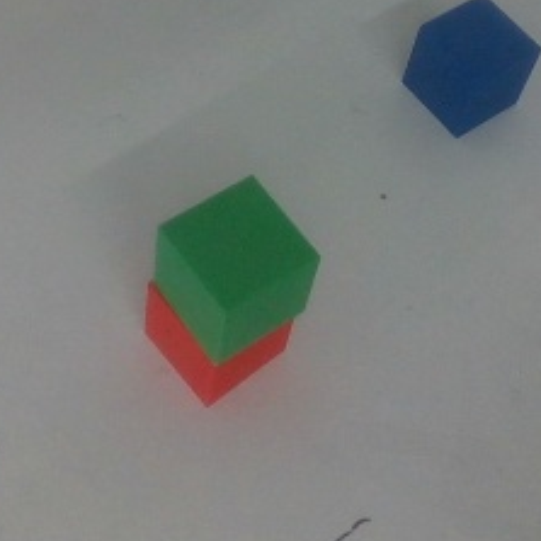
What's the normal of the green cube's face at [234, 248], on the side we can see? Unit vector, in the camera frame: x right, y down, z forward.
x=0.13, y=-0.45, z=-0.89

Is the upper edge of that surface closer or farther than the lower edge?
farther

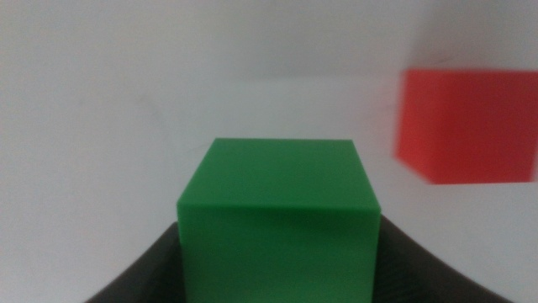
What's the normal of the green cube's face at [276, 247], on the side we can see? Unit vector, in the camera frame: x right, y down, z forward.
x=0.00, y=0.22, z=-0.98

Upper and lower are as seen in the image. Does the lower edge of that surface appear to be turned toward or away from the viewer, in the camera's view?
away from the viewer

